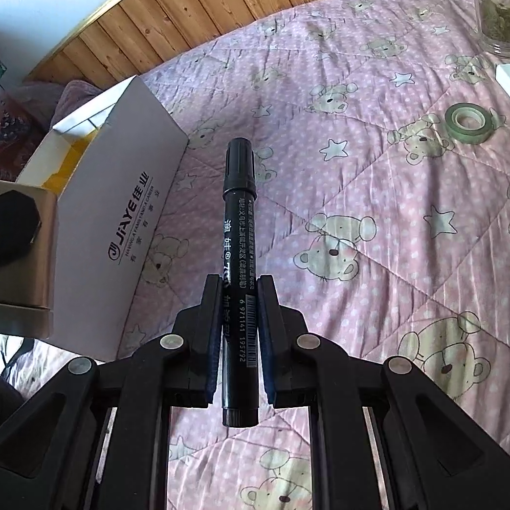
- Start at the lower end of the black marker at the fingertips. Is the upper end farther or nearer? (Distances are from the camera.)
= farther
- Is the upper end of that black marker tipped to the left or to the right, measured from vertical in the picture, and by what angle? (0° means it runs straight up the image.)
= 0°
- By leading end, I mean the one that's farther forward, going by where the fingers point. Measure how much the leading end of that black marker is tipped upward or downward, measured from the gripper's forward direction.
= up by 44°
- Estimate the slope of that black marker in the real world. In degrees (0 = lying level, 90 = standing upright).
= 6°
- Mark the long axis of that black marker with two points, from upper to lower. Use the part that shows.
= (238, 137) and (239, 427)
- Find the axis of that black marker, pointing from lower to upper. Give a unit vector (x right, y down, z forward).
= (-0.03, -0.93, 0.37)
